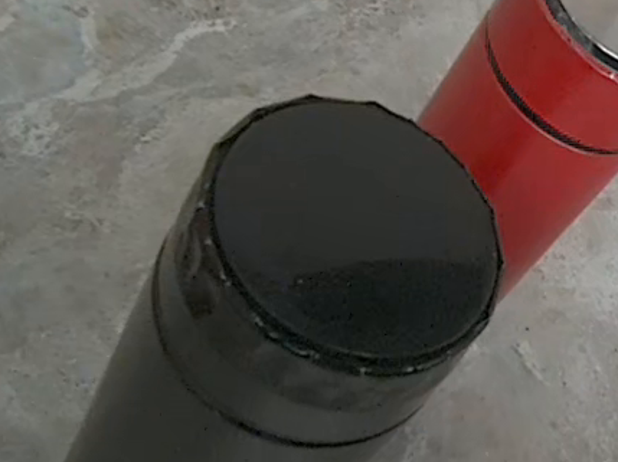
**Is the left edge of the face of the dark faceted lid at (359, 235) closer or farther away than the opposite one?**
closer

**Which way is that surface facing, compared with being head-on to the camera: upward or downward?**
up

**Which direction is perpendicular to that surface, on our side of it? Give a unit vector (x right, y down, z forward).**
x=0.31, y=-0.51, z=-0.80

